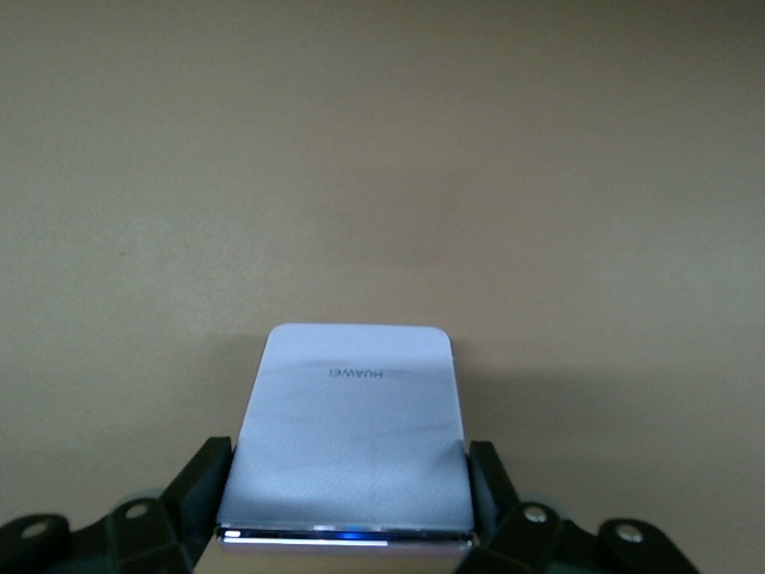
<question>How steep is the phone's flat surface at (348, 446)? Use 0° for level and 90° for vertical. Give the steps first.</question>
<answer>Normal (right, down, forward): (0.03, -0.79, -0.61)
Up: (0.05, -0.09, -0.99)
Result: 47°</answer>
